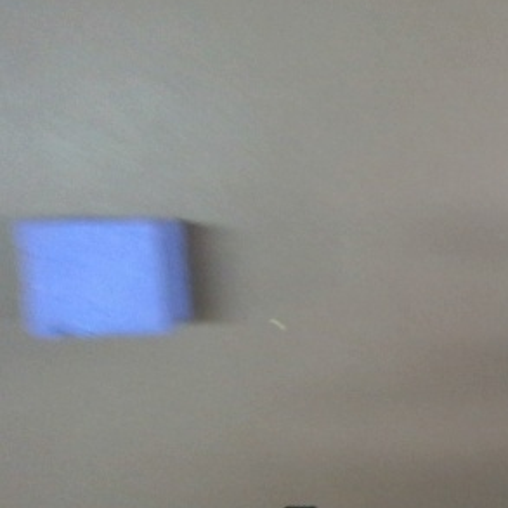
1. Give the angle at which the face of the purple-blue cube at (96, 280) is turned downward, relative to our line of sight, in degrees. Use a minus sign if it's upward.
3
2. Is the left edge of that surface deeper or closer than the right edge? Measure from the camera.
Deeper.
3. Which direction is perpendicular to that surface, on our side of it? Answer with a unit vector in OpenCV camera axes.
(-0.10, 0.02, -0.99)
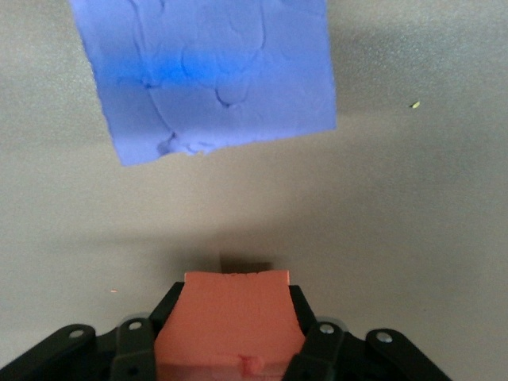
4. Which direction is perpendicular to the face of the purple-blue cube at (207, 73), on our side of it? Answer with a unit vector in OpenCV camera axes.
(0.03, 0.33, -0.94)
